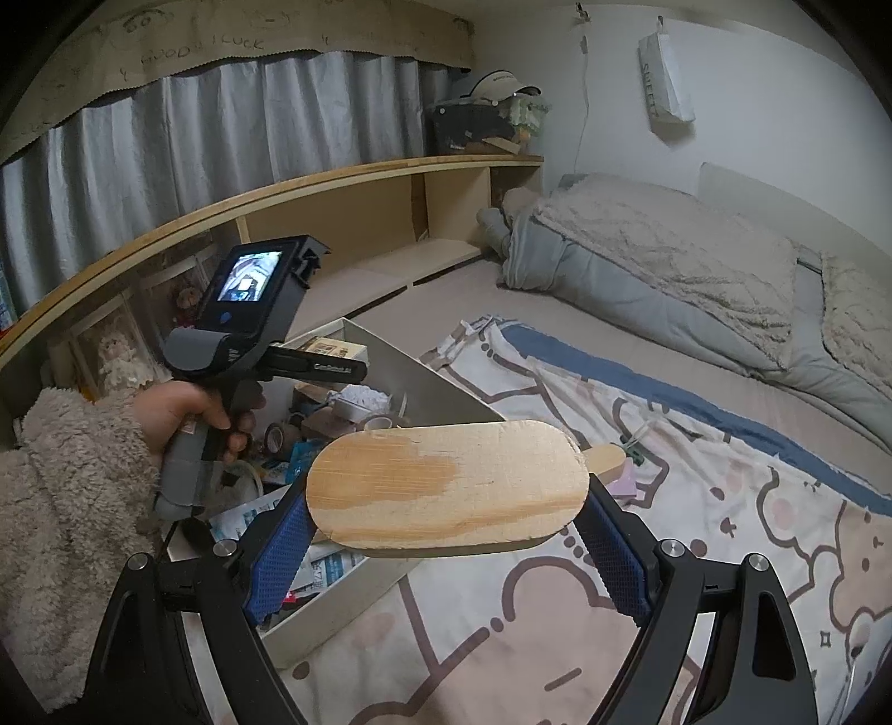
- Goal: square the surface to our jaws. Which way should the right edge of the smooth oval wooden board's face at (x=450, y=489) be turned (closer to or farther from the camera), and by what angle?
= turn it 2° farther from the camera
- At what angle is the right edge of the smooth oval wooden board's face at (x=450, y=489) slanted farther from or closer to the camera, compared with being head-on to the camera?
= 1° closer to the camera
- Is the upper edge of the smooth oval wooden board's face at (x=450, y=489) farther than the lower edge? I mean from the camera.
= yes
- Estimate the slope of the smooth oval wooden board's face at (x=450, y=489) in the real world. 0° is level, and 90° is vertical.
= 21°
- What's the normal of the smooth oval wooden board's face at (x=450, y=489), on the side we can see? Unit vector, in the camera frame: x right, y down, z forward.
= (-0.03, -0.58, -0.81)
